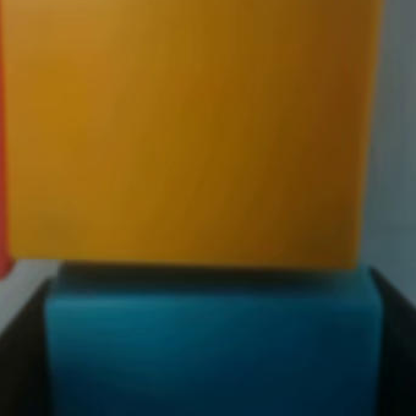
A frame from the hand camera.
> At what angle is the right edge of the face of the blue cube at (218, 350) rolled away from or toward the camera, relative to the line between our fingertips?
Toward by 2 degrees.
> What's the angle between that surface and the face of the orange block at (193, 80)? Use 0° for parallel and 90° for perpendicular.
2 degrees.
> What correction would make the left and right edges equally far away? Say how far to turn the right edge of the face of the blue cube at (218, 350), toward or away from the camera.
Turn it toward the camera by 3 degrees.
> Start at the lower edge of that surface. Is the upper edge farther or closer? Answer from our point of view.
Closer.
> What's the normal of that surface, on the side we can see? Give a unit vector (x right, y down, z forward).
[0.04, 0.37, -0.93]
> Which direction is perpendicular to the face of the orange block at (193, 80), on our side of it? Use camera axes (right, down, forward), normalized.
[0.01, 0.39, -0.92]
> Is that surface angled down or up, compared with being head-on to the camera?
Down.
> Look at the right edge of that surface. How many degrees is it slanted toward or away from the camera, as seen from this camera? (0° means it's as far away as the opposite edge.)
0 degrees.
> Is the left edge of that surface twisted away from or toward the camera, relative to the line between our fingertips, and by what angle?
Away by 3 degrees.
